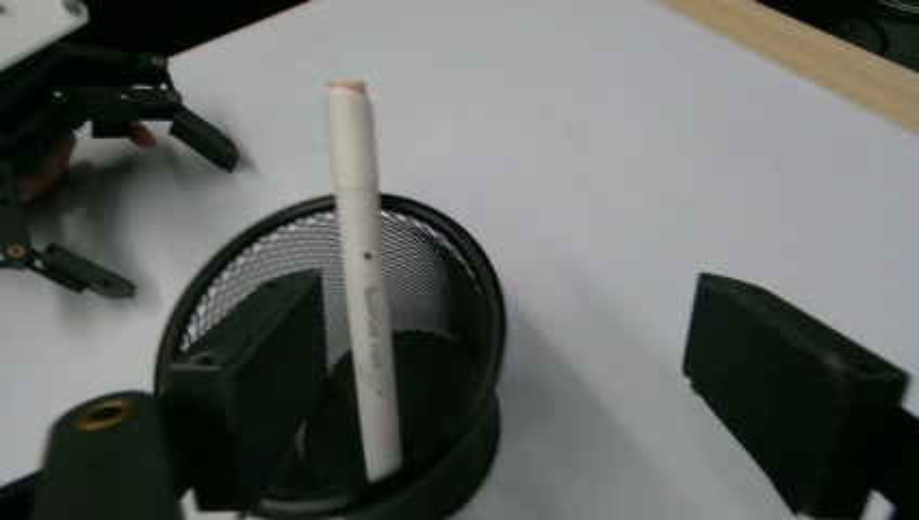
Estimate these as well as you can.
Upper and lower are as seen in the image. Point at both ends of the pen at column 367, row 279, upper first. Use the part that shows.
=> column 347, row 83 and column 388, row 479
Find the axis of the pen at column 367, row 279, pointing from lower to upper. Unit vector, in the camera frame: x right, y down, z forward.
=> [-0.05, -0.96, -0.28]
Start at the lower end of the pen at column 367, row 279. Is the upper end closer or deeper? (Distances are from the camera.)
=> Closer
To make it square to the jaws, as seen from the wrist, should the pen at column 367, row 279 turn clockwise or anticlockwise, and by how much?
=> Turn it clockwise by 3°
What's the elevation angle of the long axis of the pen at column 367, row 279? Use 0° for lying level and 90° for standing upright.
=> 49°
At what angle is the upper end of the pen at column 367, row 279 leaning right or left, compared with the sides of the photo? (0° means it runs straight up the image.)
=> Left by 6°
